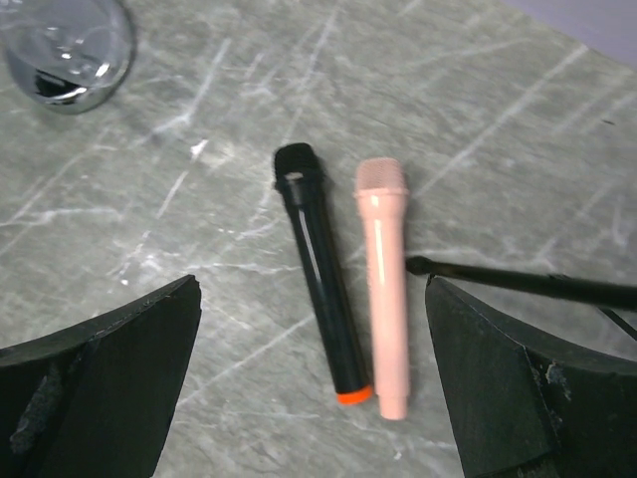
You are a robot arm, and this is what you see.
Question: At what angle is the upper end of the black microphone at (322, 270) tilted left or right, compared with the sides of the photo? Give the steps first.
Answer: Ends: upper (290, 144); lower (357, 403)
Result: Left by 15 deg

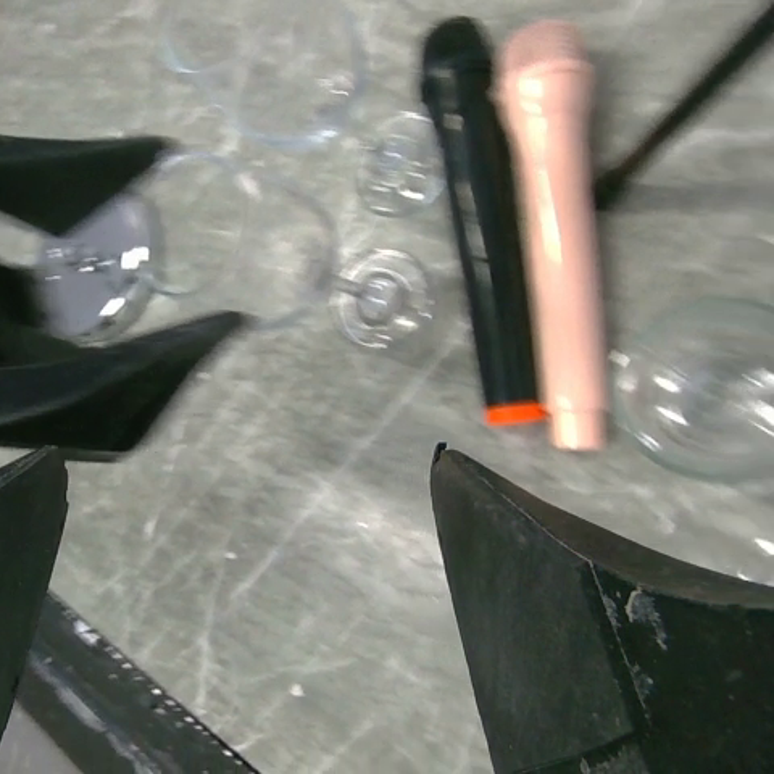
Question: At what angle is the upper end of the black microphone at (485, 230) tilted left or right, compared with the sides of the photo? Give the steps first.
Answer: Ends: upper (446, 20); lower (520, 423)
Result: Left by 10 deg

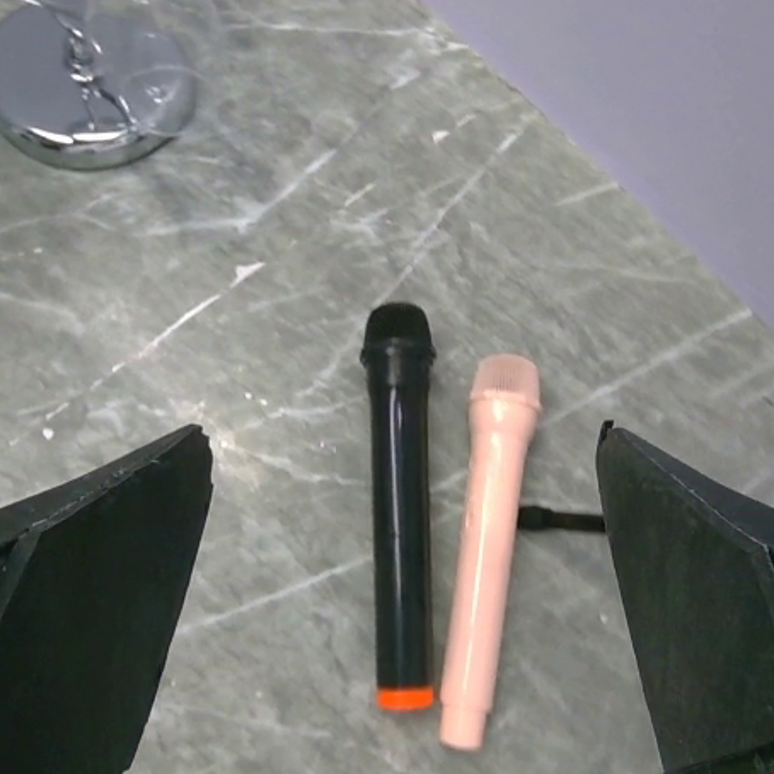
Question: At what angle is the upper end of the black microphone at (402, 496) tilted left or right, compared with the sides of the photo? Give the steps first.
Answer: Ends: upper (398, 304); lower (405, 710)
Result: Left by 1 deg

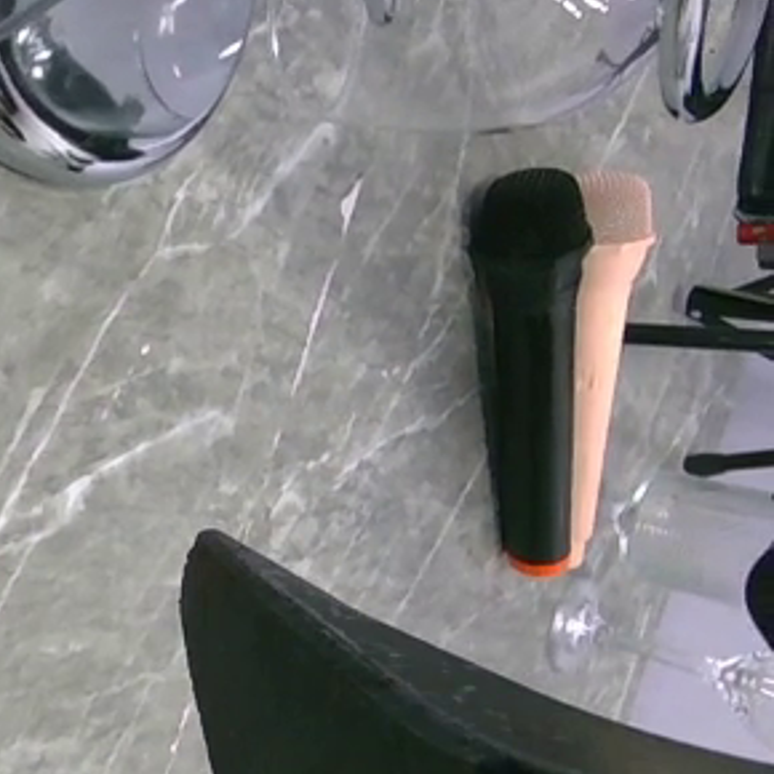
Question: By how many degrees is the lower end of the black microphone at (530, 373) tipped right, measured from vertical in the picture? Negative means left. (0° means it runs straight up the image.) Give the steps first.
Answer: Ends: lower (530, 575); upper (530, 169)
Result: 0

